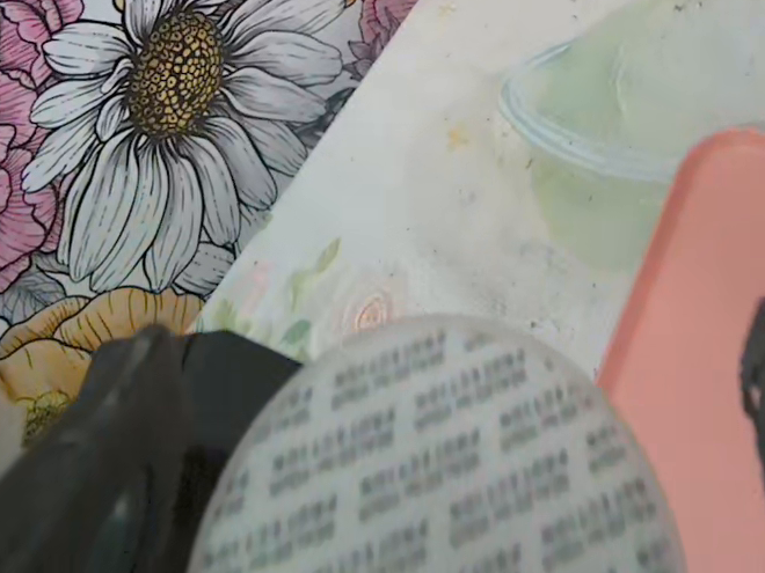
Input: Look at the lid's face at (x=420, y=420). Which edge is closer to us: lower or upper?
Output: Lower.
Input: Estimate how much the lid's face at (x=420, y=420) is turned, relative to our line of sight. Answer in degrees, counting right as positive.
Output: -4
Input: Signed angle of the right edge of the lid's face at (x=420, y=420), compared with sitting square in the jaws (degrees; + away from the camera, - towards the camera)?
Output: -1
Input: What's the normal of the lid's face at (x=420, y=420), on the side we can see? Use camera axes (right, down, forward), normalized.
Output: [-0.10, -0.43, -0.90]
